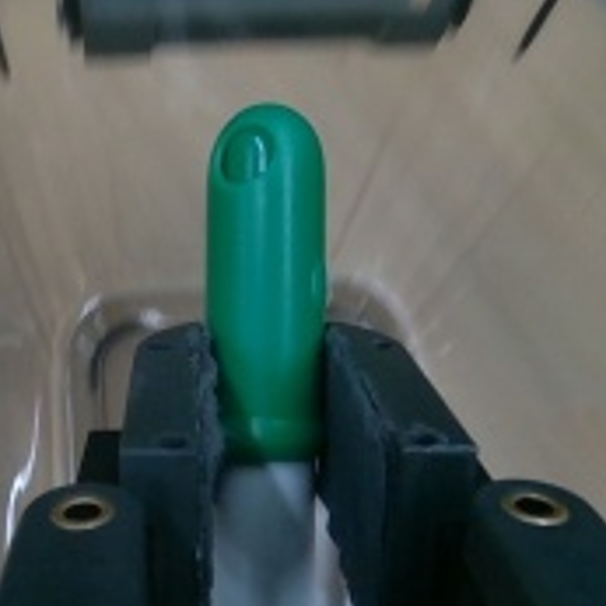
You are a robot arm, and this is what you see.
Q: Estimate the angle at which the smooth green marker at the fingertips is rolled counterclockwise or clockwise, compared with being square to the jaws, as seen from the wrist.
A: 1 deg clockwise
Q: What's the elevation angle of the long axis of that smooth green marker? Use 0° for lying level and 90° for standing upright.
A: 18 deg
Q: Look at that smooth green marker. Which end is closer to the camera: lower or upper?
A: the lower end
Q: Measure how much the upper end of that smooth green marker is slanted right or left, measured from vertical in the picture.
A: 1 deg right
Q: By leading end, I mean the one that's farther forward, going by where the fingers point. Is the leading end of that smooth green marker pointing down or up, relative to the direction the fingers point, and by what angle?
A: 66 deg up
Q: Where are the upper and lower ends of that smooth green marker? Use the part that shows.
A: 270,103 and 264,460
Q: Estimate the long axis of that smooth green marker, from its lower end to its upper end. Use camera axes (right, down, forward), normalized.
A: (0.01, -0.99, 0.15)
